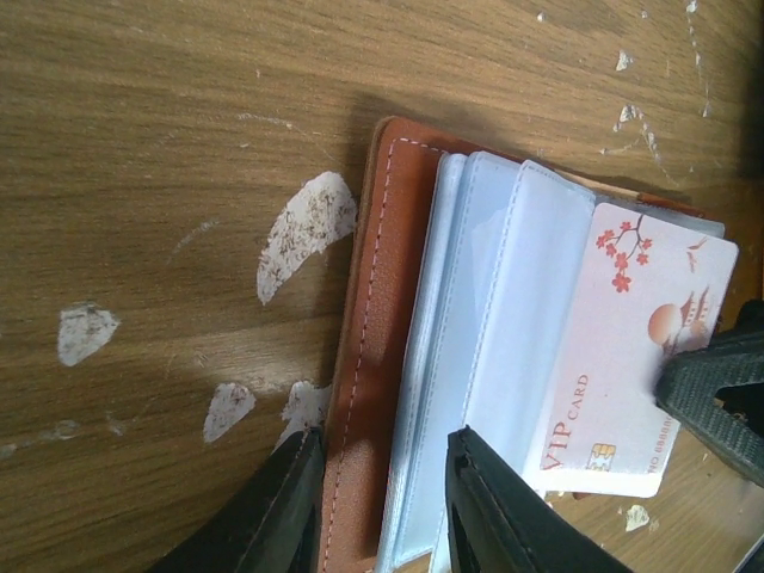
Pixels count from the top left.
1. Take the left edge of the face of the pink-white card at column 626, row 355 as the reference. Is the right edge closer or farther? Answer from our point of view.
Farther
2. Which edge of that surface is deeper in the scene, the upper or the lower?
Lower
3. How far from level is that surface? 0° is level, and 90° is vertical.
14°
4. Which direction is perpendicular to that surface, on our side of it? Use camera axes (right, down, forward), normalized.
x=0.37, y=0.20, z=-0.91
